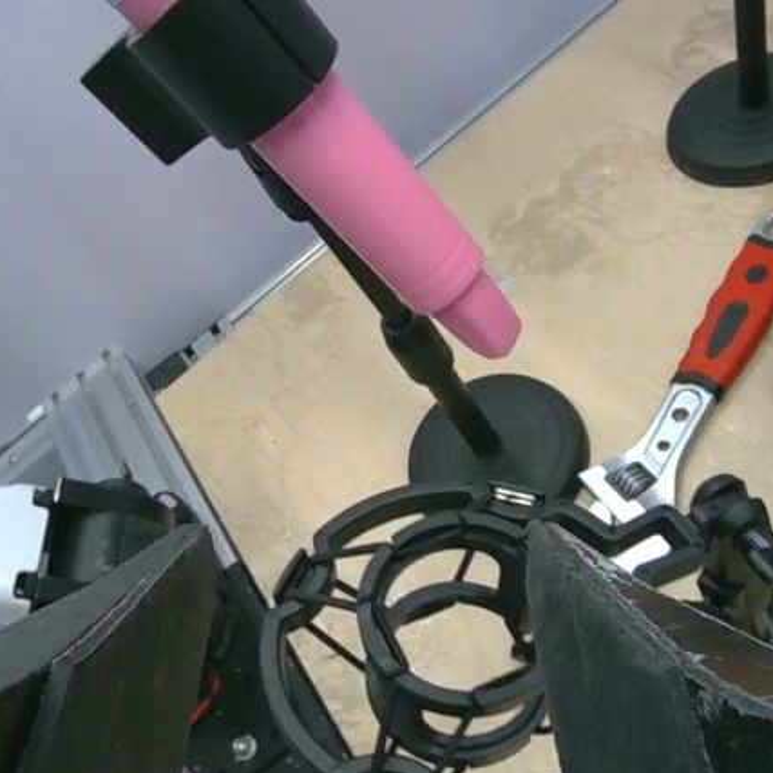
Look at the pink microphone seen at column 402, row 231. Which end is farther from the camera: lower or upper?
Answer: Lower.
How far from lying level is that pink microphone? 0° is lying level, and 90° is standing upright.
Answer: 71°.
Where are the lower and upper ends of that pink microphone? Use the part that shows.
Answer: column 513, row 346 and column 283, row 109
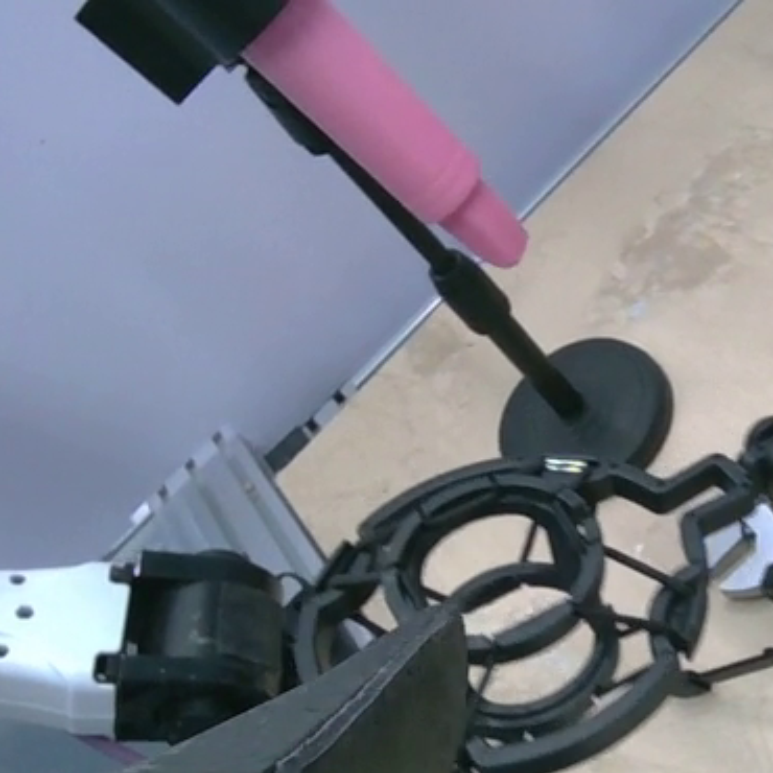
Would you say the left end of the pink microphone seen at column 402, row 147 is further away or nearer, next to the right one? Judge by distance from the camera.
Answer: Nearer.
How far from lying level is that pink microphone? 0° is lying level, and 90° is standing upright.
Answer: 78°.
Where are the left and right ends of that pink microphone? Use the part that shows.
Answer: column 265, row 22 and column 521, row 257
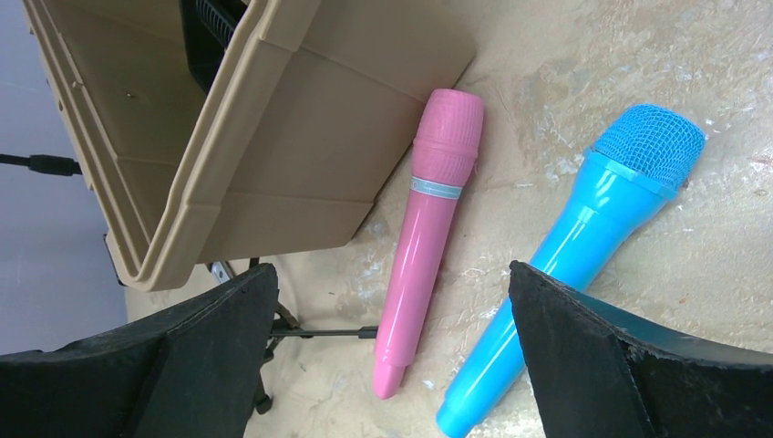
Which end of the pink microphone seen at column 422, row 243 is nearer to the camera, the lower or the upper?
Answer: Upper.
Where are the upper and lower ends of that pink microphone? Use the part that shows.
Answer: column 461, row 91 and column 381, row 398
